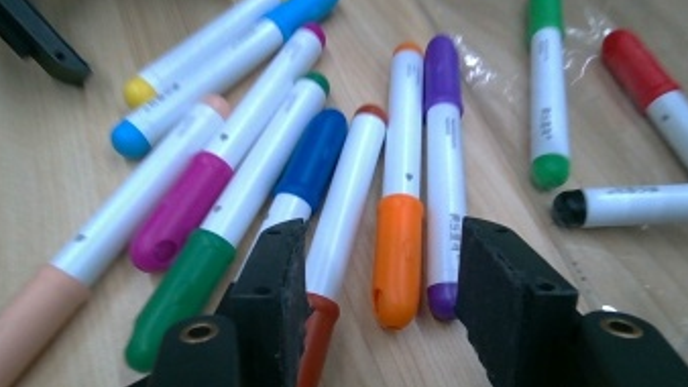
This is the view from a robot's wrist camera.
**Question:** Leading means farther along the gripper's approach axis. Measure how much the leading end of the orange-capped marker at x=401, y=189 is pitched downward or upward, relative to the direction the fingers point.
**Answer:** 44 deg upward

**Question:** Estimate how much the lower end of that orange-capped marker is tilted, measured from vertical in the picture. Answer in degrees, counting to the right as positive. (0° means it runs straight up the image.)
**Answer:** -3

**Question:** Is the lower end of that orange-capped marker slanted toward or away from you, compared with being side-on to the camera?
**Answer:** Toward me

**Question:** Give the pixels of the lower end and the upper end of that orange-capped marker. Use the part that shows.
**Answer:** x=394, y=329 and x=408, y=43

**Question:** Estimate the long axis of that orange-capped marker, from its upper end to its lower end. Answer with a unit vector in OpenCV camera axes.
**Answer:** [-0.10, 0.84, -0.53]

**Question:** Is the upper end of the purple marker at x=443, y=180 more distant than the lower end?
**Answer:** Yes

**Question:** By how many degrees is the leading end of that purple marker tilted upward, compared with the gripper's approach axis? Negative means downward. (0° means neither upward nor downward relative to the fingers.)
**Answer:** 44

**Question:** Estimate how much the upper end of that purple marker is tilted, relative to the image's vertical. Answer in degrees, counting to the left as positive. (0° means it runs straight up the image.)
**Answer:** 0

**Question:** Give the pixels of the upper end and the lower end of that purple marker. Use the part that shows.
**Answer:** x=442, y=35 and x=444, y=318

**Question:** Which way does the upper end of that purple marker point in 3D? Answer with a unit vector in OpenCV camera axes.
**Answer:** [0.10, -0.85, 0.52]

